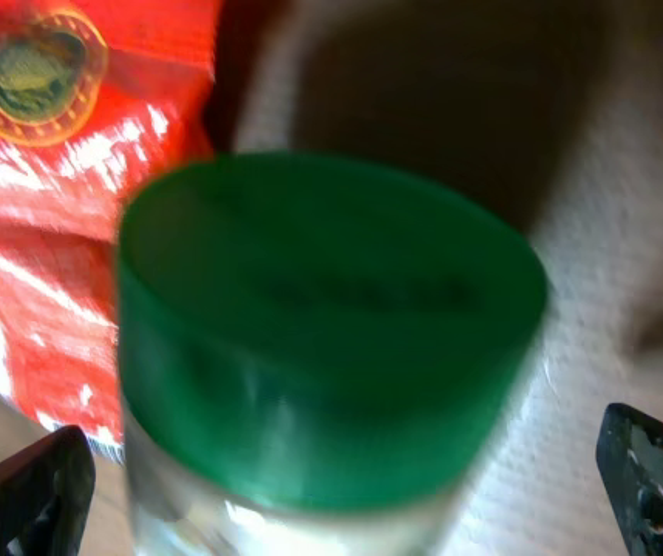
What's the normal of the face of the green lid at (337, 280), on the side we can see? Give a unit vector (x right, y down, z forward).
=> x=0.18, y=-0.69, z=-0.70
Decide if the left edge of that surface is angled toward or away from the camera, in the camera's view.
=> Toward.
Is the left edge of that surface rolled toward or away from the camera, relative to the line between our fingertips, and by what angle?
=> 11° toward.
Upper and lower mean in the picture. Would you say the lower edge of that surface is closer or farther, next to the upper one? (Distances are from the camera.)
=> Closer.
